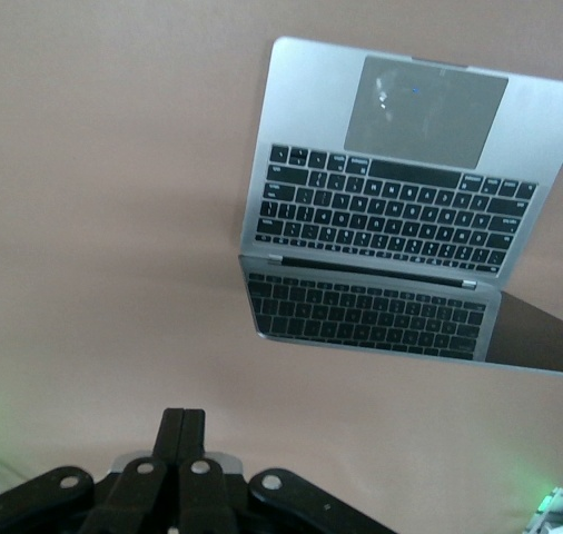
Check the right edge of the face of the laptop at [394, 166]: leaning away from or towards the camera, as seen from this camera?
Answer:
away
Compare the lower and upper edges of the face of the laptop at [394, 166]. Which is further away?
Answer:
lower
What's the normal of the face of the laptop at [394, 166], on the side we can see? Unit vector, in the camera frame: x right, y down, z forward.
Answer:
(0.15, 0.39, -0.91)
